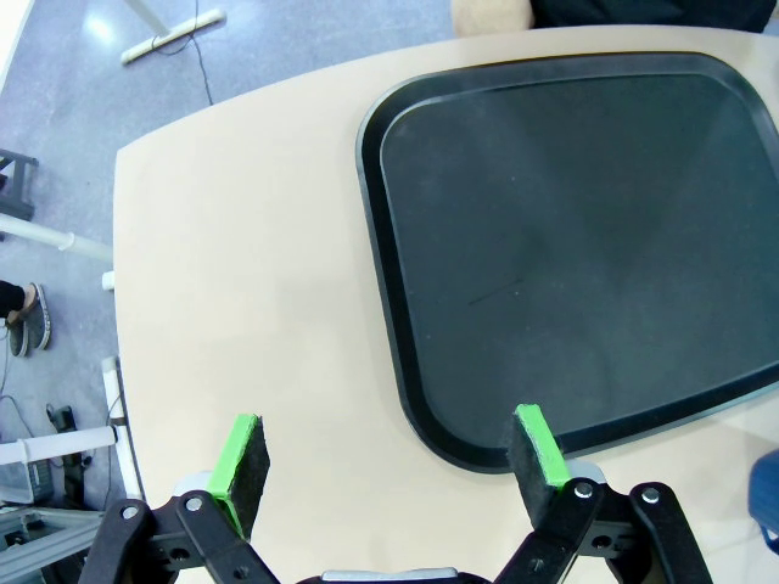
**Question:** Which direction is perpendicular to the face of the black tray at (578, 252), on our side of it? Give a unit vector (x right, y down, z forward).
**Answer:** [-0.13, -0.14, -0.98]

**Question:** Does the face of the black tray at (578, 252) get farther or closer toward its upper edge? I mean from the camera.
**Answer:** farther

